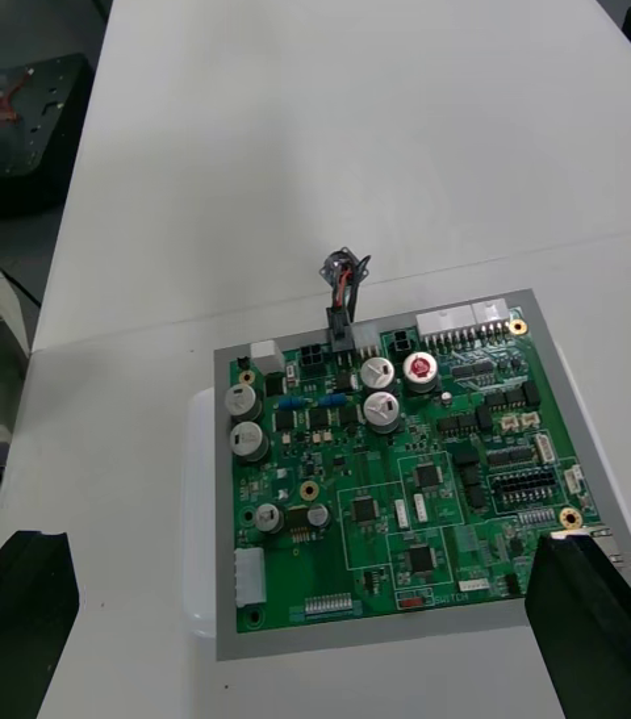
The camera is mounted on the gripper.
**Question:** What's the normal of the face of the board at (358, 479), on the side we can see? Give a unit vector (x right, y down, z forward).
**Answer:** x=-0.20, y=-0.40, z=-0.90

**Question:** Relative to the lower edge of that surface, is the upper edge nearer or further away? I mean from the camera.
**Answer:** further away

